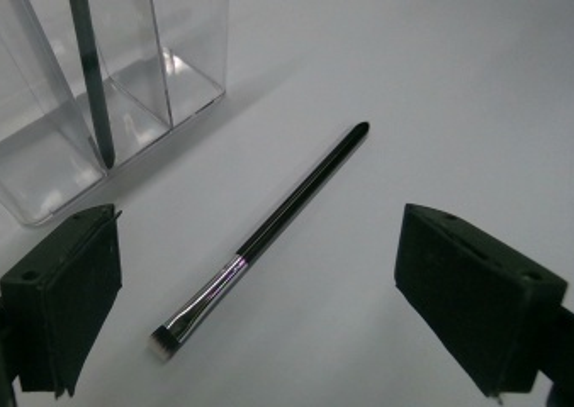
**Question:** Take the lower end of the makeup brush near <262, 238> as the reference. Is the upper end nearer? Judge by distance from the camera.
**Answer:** No

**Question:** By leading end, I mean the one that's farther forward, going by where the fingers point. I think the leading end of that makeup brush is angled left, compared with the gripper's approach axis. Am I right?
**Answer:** No

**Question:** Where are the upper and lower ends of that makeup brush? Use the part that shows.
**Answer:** <368, 123> and <156, 352>

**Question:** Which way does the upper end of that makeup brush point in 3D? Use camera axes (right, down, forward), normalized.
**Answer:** (0.59, -0.65, 0.48)

